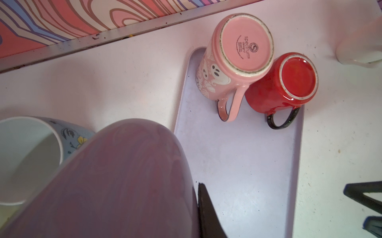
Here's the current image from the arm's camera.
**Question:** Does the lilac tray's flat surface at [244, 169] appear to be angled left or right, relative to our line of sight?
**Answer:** right

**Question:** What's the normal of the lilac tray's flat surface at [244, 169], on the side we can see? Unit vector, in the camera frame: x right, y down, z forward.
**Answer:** [0.14, -0.08, -0.99]

